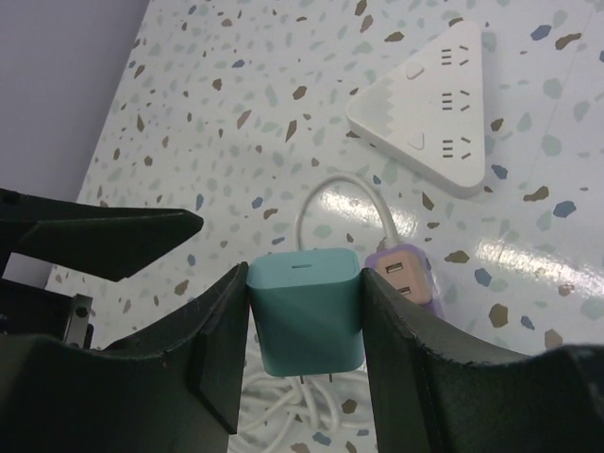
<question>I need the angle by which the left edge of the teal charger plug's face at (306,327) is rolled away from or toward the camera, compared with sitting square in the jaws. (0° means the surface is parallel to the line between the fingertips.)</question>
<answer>Away by 1 degree.</answer>
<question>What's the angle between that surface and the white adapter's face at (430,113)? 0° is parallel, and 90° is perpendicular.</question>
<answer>36 degrees.</answer>
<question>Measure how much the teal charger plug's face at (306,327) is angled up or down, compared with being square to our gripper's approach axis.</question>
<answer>Up by 26 degrees.</answer>
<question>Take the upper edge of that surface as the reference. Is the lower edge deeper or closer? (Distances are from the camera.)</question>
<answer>Deeper.</answer>
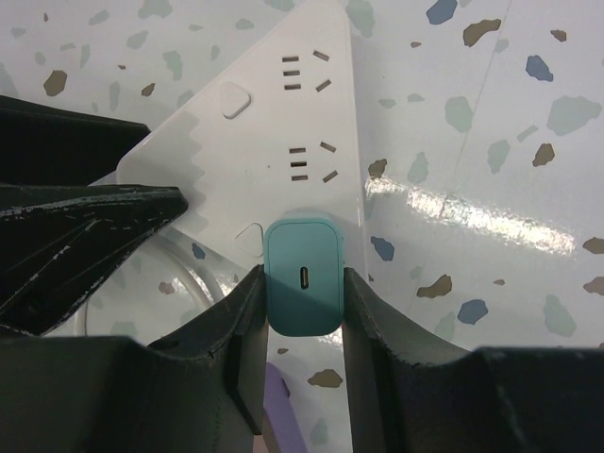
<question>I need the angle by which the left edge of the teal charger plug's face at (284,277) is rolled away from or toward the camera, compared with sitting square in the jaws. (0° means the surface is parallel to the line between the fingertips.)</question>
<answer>Away by 2 degrees.</answer>
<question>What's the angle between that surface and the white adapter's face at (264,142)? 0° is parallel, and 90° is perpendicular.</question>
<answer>5 degrees.</answer>
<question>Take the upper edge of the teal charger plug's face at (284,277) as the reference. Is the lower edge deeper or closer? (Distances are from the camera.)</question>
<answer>Deeper.</answer>
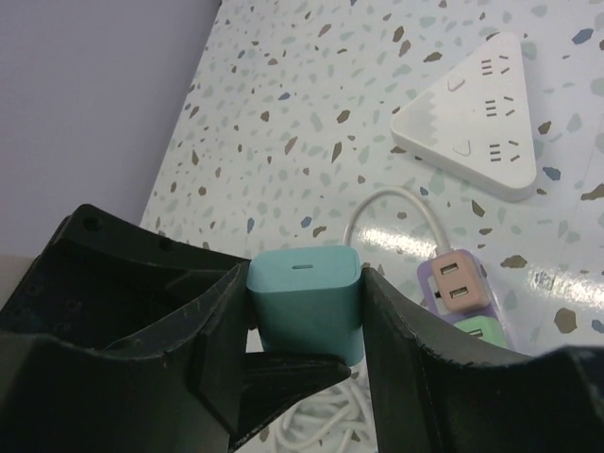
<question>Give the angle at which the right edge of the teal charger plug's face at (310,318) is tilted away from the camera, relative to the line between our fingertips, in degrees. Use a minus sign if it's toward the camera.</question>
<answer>-2</answer>
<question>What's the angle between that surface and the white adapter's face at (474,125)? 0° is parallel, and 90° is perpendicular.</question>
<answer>48 degrees.</answer>
